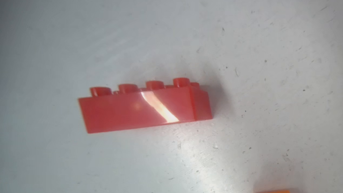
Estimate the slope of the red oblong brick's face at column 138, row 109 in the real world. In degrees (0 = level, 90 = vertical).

3°

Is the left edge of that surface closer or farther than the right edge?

farther

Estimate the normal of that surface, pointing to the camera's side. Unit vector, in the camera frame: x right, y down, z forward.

x=-0.44, y=-0.03, z=-0.90

